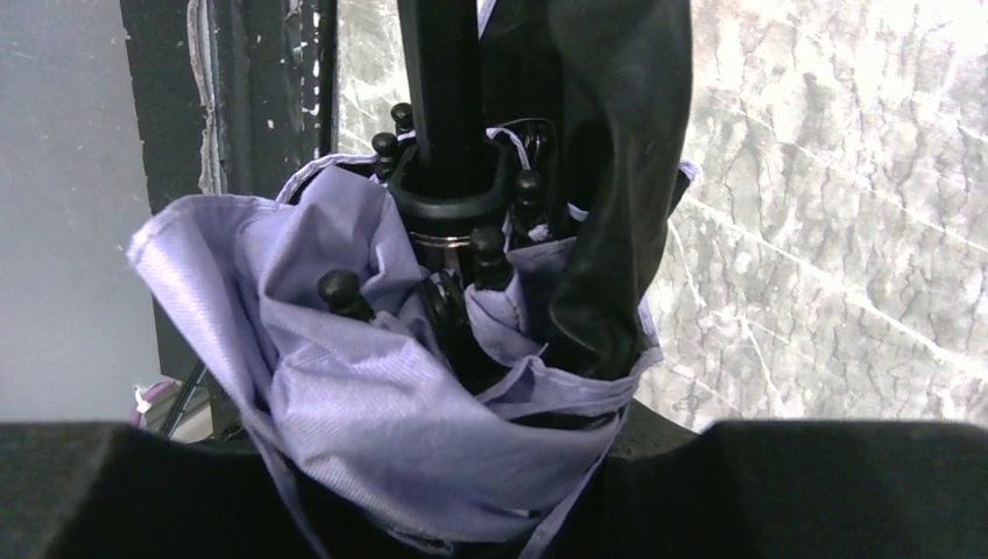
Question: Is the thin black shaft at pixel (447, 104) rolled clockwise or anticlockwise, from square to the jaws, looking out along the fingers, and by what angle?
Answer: 2 deg anticlockwise

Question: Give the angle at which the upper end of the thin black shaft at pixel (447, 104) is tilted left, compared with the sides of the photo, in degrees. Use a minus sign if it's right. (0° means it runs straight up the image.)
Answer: 3

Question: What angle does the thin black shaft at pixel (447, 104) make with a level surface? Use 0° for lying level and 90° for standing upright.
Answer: 1 deg

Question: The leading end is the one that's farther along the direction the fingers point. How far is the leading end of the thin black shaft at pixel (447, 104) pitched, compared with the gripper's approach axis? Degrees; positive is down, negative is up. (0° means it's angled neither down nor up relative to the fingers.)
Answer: -60

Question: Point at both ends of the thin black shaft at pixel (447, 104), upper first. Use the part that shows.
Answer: (441, 0) and (452, 197)

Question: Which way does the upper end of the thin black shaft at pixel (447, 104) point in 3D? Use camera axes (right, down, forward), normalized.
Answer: x=-0.03, y=-0.94, z=-0.34

